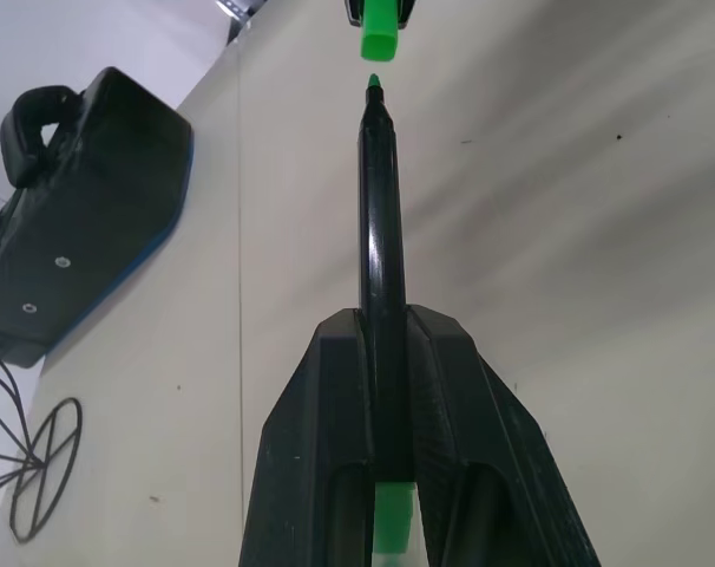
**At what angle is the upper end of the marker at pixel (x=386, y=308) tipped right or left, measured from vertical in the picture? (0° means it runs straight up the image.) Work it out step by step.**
Ends: upper (x=373, y=74); lower (x=399, y=554)
Result: left by 3°

